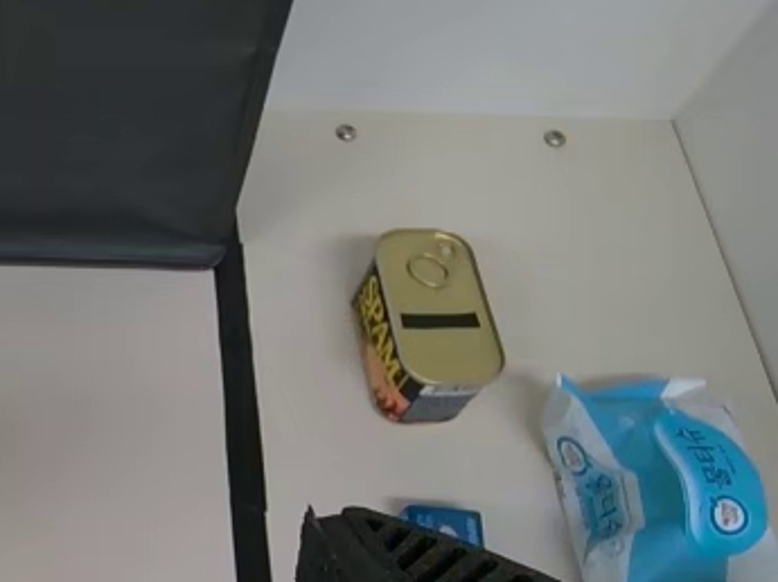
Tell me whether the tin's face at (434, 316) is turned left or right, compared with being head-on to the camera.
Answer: Right
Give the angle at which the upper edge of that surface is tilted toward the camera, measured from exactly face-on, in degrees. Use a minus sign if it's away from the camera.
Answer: -38
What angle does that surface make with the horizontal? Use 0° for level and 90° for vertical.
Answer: 1 degree
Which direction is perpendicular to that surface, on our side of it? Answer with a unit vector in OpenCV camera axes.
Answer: (0.31, -0.60, -0.74)
